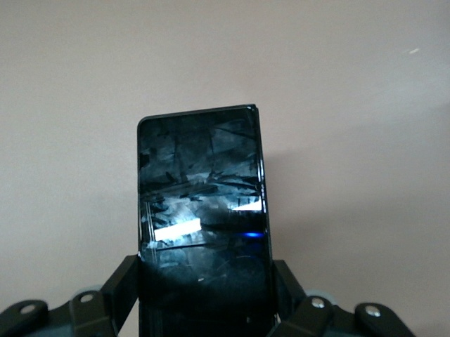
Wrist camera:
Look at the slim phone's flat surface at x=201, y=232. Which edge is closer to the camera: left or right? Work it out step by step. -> Normal (right, down, forward): (-0.11, -0.20, -0.97)
Result: Right
